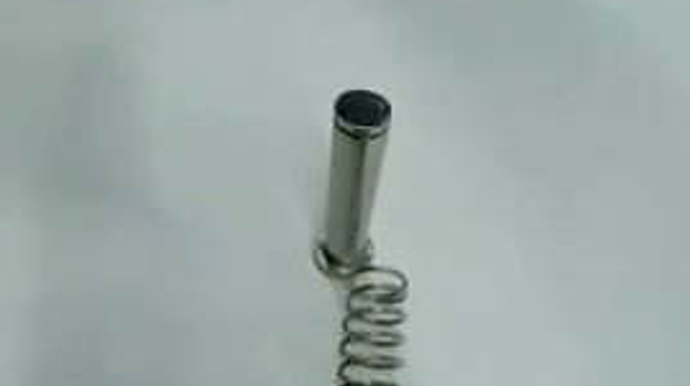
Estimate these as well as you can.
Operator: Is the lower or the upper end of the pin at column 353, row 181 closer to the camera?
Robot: upper
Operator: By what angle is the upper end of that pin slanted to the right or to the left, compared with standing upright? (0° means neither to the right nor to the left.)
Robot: 0 deg
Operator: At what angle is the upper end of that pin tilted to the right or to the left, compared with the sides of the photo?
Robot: right by 9 deg
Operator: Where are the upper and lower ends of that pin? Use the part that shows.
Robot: column 367, row 90 and column 338, row 271
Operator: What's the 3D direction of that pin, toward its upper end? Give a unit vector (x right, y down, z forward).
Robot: [0.09, -0.60, -0.79]
